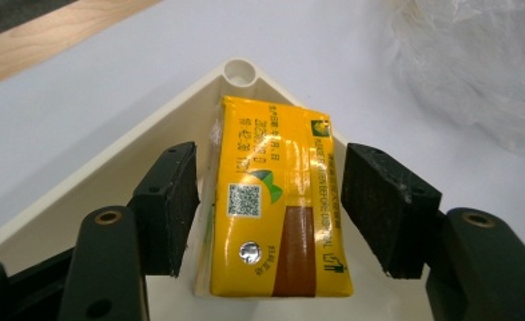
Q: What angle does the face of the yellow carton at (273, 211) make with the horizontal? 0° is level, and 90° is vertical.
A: 3 degrees
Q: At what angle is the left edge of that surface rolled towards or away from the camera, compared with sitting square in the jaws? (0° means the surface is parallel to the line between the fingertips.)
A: 7 degrees towards
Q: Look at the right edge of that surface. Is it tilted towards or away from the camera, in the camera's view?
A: away
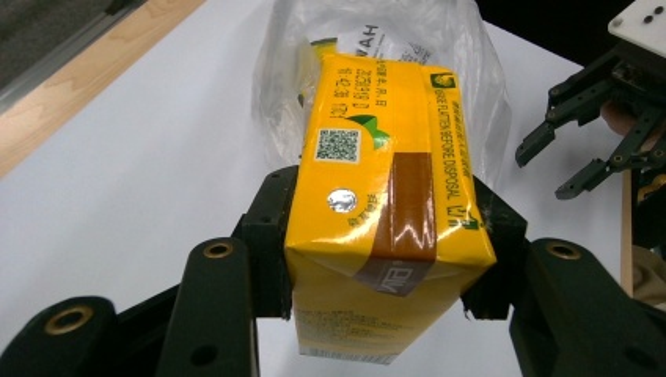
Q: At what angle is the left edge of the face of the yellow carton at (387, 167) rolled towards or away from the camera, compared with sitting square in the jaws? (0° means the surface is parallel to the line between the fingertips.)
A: 3 degrees towards
